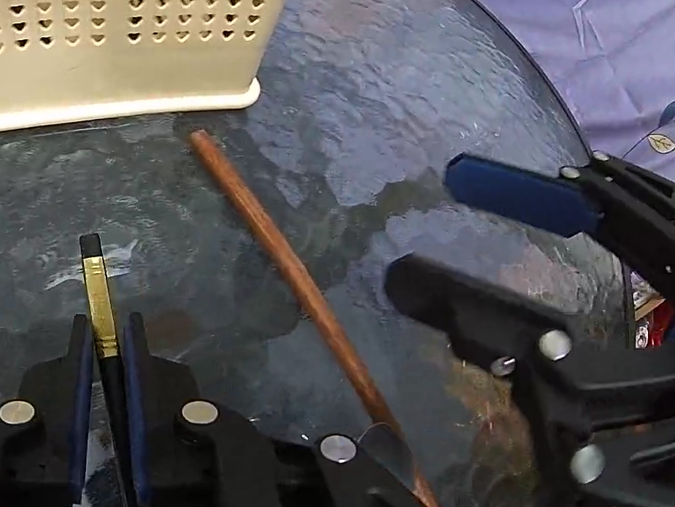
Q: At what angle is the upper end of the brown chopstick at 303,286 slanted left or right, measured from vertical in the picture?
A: 33 deg left
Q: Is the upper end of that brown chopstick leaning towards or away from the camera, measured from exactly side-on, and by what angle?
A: 7 deg away
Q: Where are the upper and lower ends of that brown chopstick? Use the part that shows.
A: 194,131 and 398,446
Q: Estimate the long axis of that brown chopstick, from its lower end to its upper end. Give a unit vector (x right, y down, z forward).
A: (-0.59, -0.80, 0.11)
